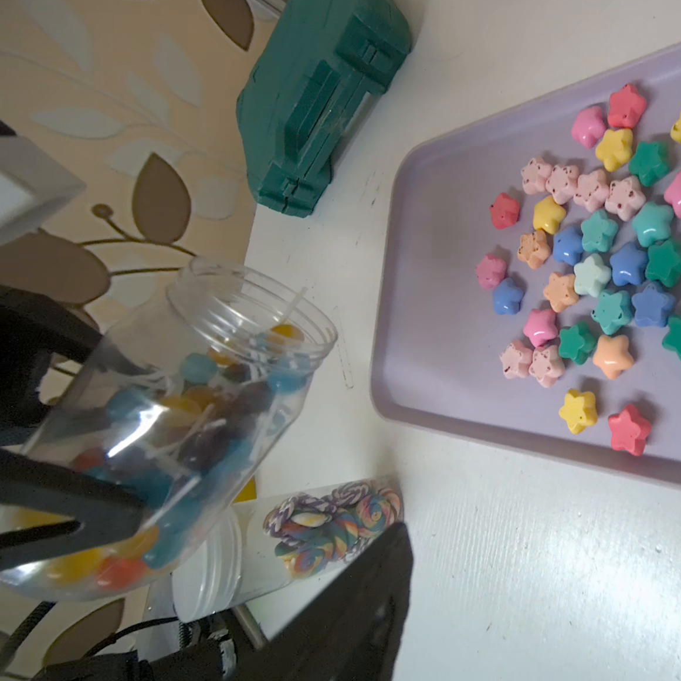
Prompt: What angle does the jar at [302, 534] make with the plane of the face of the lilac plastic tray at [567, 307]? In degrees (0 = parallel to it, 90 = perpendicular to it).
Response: 83 degrees.

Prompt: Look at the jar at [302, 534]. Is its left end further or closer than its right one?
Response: Closer.

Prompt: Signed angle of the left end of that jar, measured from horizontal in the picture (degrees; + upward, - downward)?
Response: -21

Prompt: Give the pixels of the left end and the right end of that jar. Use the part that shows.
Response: [171, 585] and [400, 497]

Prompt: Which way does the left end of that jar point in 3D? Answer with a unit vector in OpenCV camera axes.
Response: (-0.89, 0.00, -0.45)

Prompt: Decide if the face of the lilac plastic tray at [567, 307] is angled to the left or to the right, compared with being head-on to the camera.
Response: Left.

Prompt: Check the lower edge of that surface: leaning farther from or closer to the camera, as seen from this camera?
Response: Closer.

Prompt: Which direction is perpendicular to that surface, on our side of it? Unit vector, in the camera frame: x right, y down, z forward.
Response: (-0.88, -0.11, -0.47)

